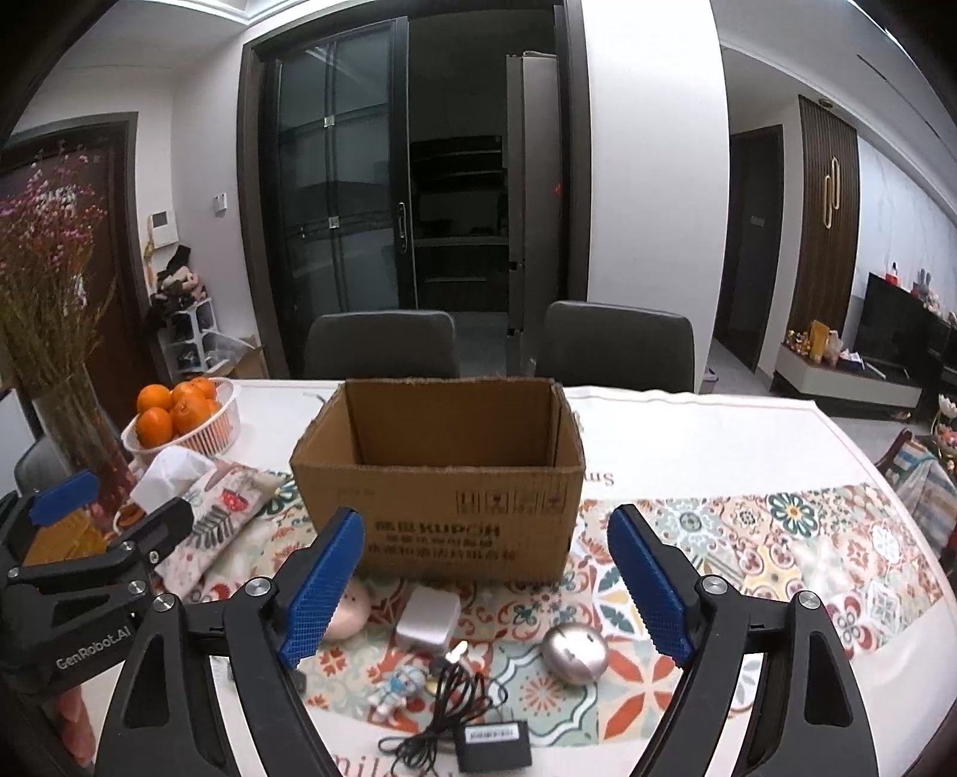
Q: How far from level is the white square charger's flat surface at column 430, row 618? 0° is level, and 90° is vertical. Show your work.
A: Normal (right, down, forward): x=-0.03, y=-0.88, z=-0.48
Up: x=-0.03, y=-0.89, z=-0.46
Result: 1 deg
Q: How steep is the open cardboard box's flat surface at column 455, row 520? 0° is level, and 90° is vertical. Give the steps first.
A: Normal (right, down, forward): x=-0.05, y=0.47, z=-0.88
Up: x=-0.03, y=-0.89, z=-0.46
Result: 89 deg
